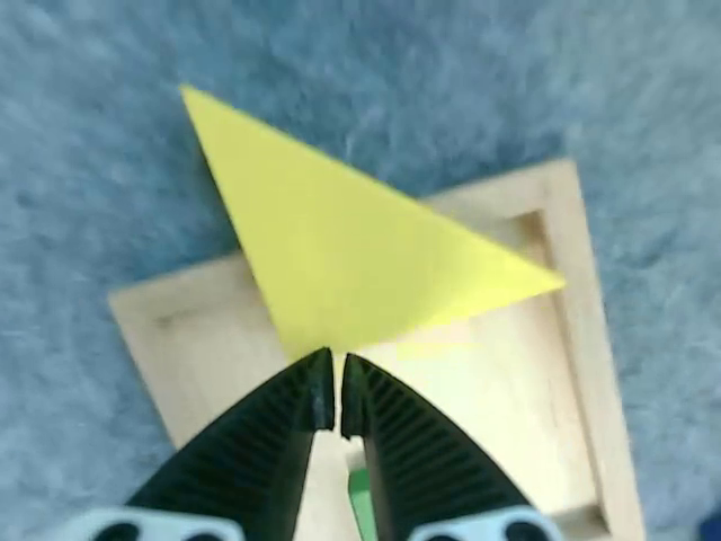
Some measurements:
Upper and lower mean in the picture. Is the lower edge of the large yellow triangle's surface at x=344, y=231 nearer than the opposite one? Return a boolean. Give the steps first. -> Normal (right, down, forward): (-0.08, 0.23, -0.97)
Result: false
